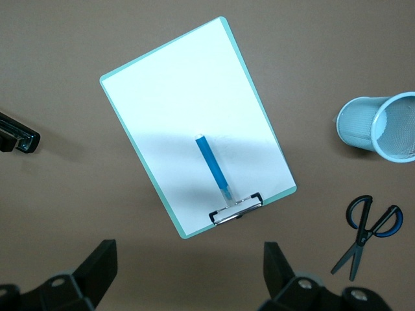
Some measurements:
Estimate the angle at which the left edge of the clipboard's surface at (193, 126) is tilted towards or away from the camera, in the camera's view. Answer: away from the camera by 5 degrees
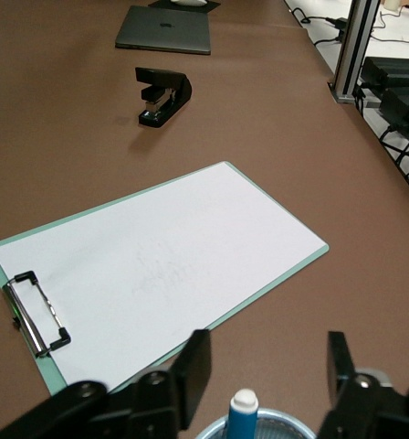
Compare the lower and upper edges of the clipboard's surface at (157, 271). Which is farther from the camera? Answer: the upper edge
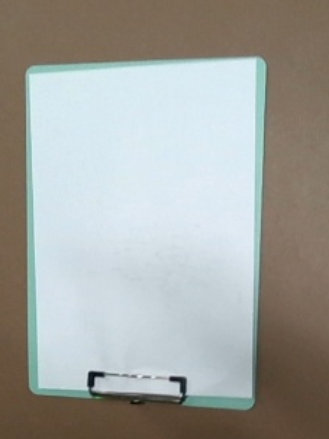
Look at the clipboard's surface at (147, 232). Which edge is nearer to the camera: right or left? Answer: the right edge
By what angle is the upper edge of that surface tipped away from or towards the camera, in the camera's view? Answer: away from the camera by 3 degrees
